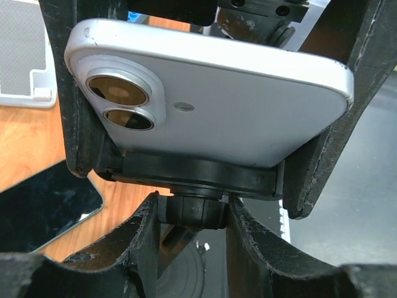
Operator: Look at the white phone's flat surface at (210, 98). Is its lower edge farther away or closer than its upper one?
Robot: farther away
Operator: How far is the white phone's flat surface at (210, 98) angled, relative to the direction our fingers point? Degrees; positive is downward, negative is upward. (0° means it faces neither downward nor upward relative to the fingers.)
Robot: 20
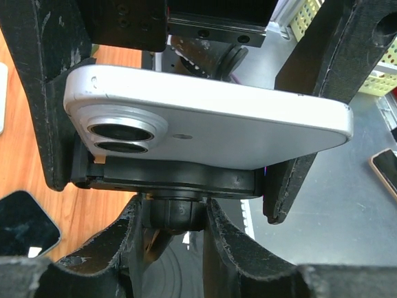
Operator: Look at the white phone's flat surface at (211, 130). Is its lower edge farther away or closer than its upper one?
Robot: farther away
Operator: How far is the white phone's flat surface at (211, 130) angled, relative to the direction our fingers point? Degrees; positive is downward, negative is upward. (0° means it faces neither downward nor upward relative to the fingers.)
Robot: 28
